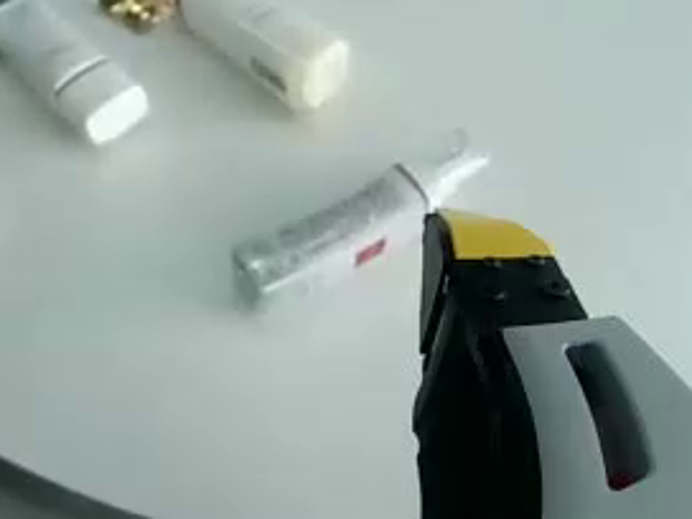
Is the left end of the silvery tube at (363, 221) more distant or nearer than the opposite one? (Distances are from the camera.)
nearer
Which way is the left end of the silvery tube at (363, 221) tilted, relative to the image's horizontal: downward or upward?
downward
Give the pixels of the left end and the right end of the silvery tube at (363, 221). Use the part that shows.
(238, 286) and (480, 144)
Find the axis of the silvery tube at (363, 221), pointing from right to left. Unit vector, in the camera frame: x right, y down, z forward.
x=-0.83, y=0.45, z=-0.34
